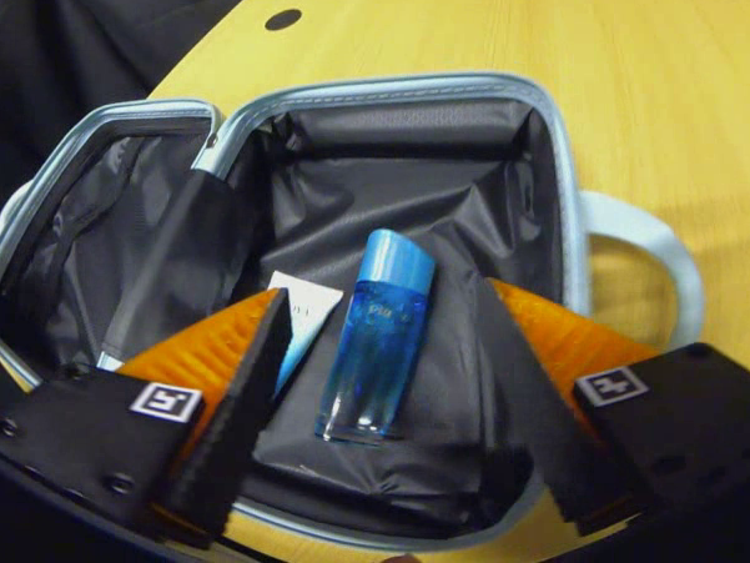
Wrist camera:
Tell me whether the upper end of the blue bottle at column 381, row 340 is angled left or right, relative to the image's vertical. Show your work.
Ends: upper column 407, row 233; lower column 352, row 444
Result: Right.

